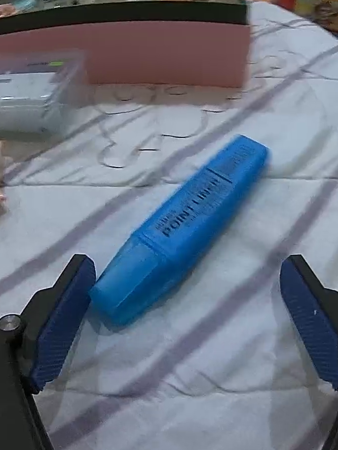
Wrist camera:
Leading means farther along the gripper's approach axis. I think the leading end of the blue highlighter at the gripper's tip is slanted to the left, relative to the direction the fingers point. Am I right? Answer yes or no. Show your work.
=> Ends: upper (x=260, y=142); lower (x=102, y=315)
Axis, lower to upper (right, down, forward): [0.63, -0.66, 0.42]
Fingers: [0.05, -0.39, 0.92]
Result: no
